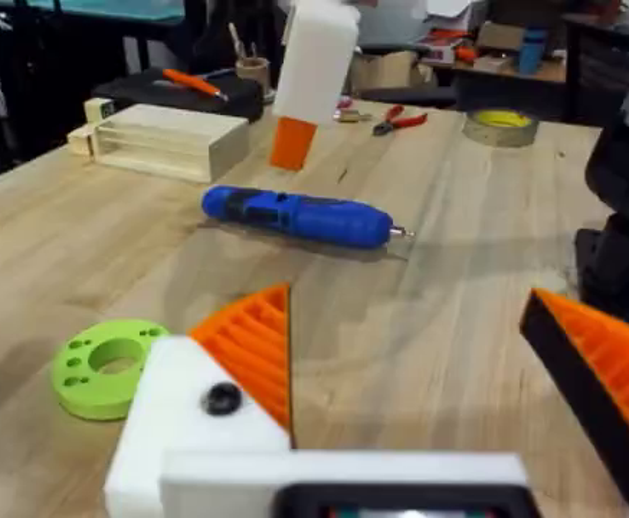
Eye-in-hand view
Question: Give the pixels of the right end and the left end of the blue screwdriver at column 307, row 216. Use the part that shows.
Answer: column 412, row 235 and column 202, row 197

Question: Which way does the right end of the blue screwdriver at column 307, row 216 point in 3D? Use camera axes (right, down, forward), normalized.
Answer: [0.93, 0.20, -0.30]

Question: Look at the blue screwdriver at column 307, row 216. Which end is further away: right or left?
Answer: The left end

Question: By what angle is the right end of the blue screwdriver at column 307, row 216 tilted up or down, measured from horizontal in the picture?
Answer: Down by 10°

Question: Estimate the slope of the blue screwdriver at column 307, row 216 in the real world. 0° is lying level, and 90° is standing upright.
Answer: 1°

